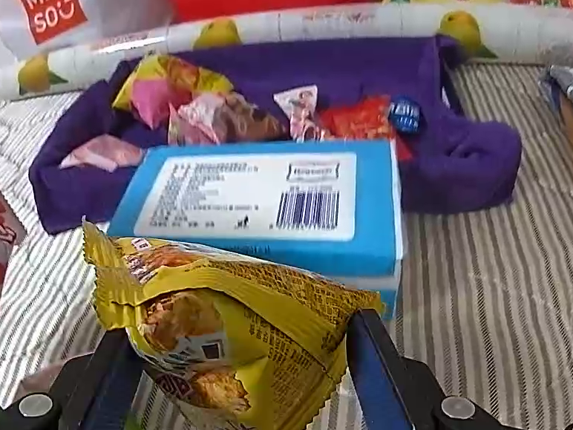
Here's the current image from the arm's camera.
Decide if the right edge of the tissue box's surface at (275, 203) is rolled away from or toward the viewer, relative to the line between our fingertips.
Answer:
Toward
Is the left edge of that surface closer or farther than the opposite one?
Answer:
Farther
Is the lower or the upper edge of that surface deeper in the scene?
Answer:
Upper
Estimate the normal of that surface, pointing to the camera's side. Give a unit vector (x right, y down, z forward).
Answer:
[-0.12, -0.68, -0.72]
